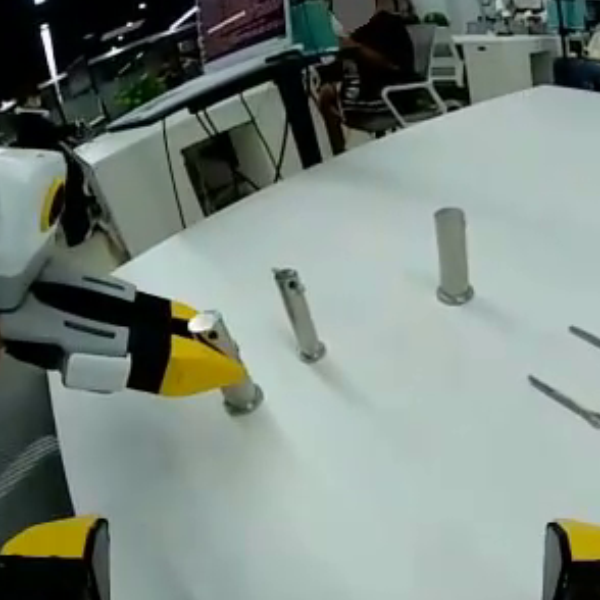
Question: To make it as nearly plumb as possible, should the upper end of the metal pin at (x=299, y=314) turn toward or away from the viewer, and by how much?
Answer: Turn it 1 degree away from the viewer.

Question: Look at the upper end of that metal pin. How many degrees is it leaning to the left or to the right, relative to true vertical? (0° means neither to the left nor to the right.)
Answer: 0 degrees.

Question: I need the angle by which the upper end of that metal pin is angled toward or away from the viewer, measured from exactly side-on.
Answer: 36 degrees toward.

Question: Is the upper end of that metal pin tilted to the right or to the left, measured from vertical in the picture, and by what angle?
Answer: 18 degrees left.

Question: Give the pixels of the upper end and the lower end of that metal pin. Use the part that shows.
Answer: (x=283, y=267) and (x=315, y=361)

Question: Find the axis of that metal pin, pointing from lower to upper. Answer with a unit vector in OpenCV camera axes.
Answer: x=-0.26, y=-0.79, z=-0.55

